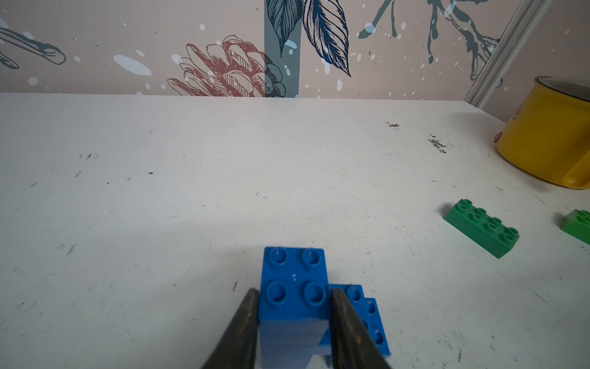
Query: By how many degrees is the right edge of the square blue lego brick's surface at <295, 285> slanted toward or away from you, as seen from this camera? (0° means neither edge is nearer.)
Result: 2 degrees away from me
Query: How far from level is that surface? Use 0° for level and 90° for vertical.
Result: 4 degrees
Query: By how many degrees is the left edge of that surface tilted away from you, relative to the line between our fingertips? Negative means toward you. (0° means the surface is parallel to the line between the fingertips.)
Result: -1
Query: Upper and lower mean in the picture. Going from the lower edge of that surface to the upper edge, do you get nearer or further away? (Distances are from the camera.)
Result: further away
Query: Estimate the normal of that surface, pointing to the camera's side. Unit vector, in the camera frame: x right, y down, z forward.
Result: x=0.03, y=-0.73, z=-0.68
